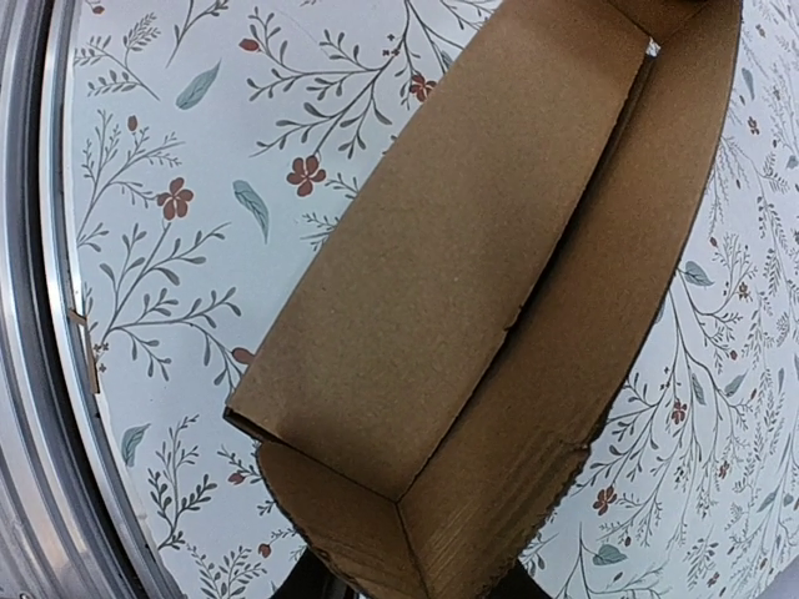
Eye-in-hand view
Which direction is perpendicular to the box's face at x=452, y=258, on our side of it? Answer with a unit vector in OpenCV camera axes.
x=0.10, y=-0.03, z=-0.99
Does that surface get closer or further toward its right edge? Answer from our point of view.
further
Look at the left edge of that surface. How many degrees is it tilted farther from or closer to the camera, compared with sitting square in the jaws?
7° closer
